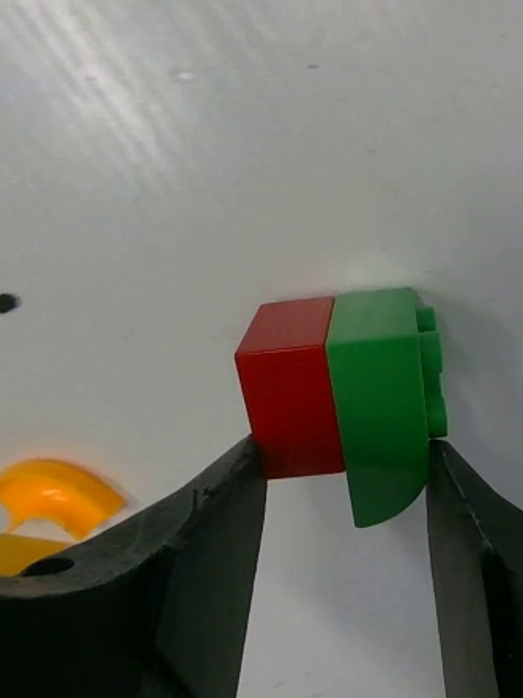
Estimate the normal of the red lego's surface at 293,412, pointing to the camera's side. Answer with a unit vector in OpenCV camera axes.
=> [-0.17, 0.38, -0.91]
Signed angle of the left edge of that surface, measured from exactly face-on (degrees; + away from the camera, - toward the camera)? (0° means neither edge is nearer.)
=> 8
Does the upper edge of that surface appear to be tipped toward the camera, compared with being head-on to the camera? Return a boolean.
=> true
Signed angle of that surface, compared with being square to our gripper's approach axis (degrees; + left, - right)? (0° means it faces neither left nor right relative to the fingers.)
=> 0
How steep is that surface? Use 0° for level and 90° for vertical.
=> 4°
